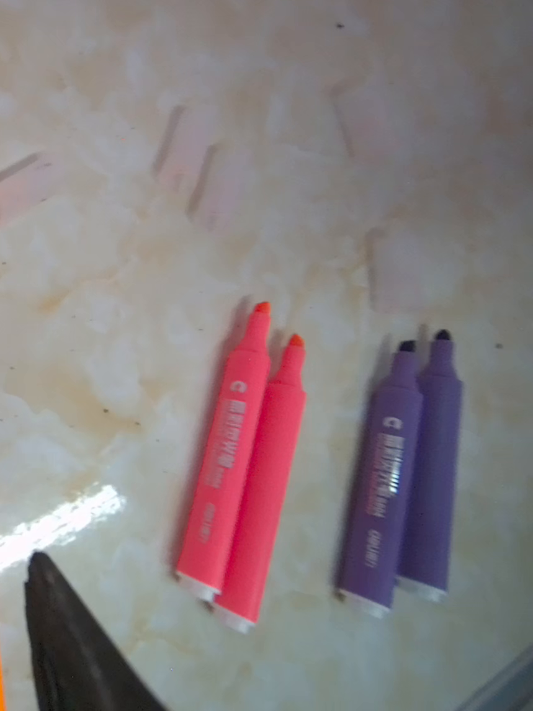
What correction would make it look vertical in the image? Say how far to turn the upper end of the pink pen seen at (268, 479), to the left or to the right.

turn it 12° left

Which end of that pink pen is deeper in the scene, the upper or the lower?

upper

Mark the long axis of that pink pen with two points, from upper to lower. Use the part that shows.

(298, 335) and (236, 630)

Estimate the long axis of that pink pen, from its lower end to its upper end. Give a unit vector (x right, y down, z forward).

(0.17, -0.88, 0.44)

